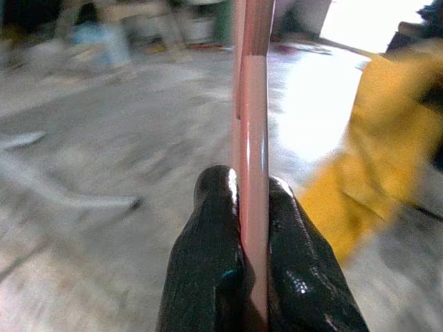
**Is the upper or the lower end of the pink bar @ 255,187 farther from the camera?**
The upper end.

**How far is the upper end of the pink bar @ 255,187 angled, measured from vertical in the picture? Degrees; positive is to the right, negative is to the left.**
-1

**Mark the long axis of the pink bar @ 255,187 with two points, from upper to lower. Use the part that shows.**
251,55 and 258,330

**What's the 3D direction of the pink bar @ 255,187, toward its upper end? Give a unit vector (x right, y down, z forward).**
(0.02, -0.95, 0.32)

